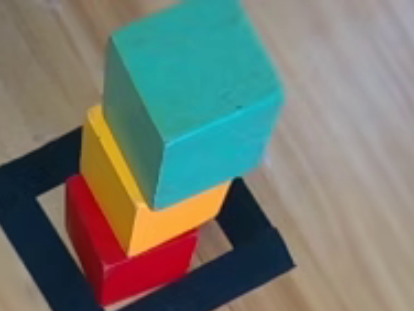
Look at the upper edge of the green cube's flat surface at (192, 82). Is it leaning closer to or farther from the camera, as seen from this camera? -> Farther
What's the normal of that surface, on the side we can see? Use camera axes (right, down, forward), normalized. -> (0.13, -0.48, -0.87)
